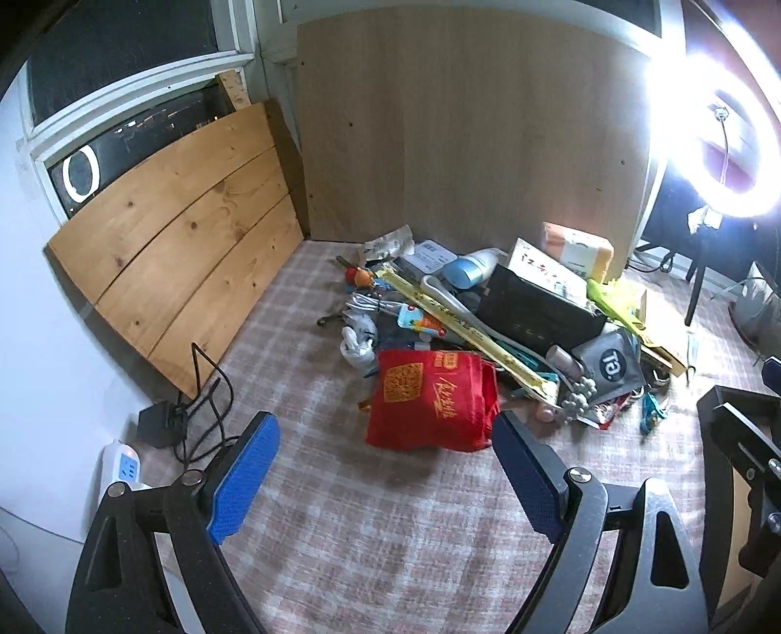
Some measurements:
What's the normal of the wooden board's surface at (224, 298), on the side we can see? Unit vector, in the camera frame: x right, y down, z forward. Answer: (0.93, -0.01, -0.37)
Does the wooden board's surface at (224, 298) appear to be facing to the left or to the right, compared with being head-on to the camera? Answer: Right
